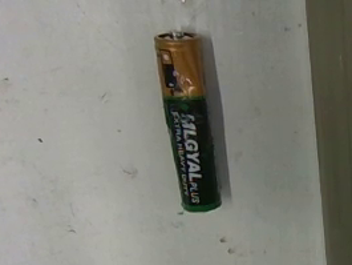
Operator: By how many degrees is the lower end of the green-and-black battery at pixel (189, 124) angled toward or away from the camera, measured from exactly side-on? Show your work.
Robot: Ends: lower (201, 211); upper (177, 32)
Axis, upper to lower (right, down, forward): [0.10, 0.95, 0.29]
Result: Away by 16 deg.
